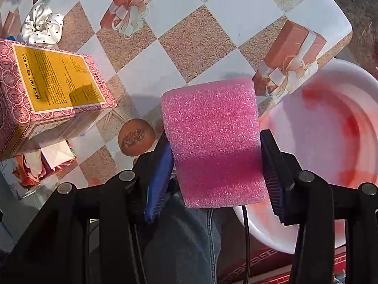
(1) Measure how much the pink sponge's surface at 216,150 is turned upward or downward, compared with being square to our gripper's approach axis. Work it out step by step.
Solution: Normal (right, down, forward): [-0.22, 0.38, -0.90]
Fingers: [0.12, -0.52, 0.85]
Result: 9 deg up
